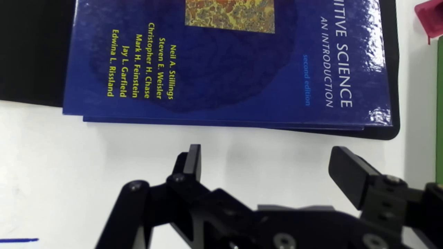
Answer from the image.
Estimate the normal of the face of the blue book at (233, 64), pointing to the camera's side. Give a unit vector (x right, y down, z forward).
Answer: [0.16, -0.14, -0.98]
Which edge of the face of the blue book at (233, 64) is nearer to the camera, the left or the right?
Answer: Left
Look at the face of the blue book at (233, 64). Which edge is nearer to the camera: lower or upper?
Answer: Lower
